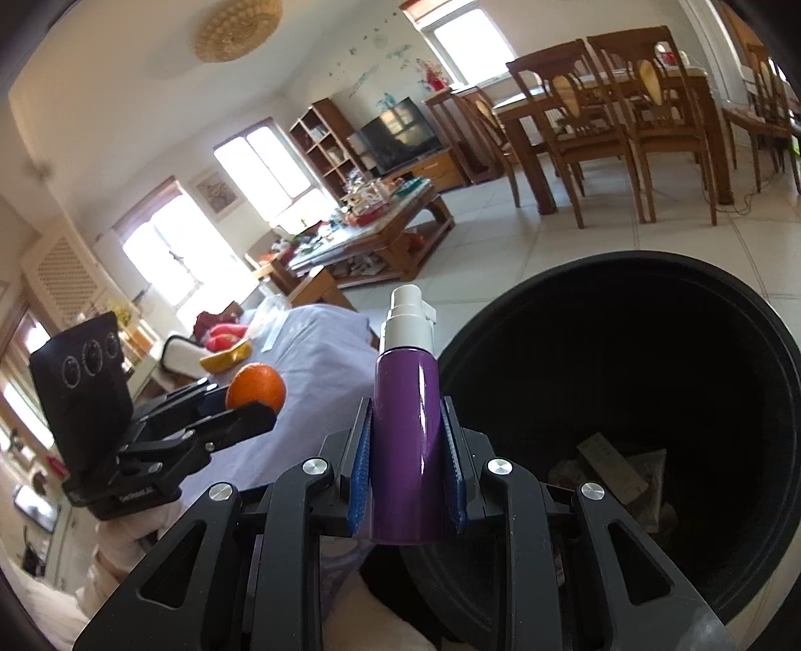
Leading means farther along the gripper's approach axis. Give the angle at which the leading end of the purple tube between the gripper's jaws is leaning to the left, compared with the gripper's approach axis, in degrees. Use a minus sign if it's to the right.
-1

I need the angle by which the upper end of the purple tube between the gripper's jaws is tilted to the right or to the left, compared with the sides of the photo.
0°

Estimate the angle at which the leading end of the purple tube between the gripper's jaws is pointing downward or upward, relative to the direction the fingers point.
up by 35°

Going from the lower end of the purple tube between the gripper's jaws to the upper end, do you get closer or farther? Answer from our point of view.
farther

